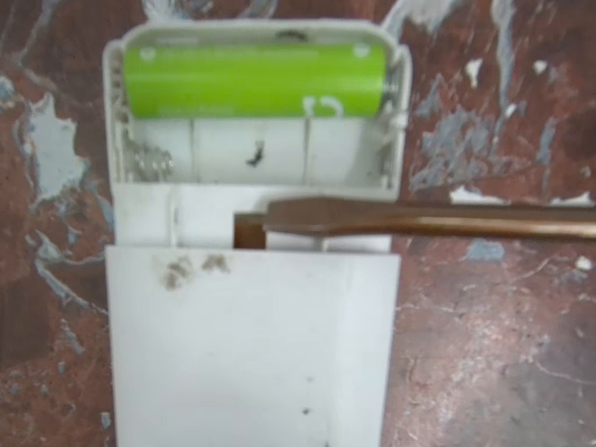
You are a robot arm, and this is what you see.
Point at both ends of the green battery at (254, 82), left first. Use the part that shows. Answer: (124, 84) and (385, 80)
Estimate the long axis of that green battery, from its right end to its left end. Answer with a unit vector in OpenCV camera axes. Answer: [-1.00, -0.03, -0.04]
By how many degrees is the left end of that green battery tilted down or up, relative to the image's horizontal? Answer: 1 degree down
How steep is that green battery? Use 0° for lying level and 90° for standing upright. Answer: 0 degrees
